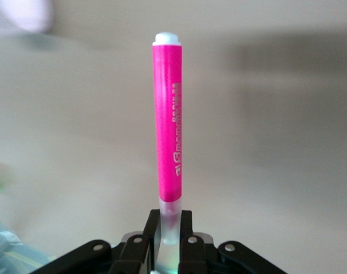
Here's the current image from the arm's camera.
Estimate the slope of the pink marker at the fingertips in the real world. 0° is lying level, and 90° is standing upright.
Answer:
8 deg.
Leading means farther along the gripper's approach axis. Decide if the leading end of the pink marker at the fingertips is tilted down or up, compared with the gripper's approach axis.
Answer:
Down.
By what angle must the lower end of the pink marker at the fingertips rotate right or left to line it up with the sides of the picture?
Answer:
Turn it 1 deg left.
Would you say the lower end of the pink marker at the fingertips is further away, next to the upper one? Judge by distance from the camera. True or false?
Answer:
True.
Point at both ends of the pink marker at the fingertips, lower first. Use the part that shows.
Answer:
<171, 244> and <166, 32>
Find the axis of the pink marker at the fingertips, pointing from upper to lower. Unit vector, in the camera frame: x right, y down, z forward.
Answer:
[0.01, 0.91, 0.42]
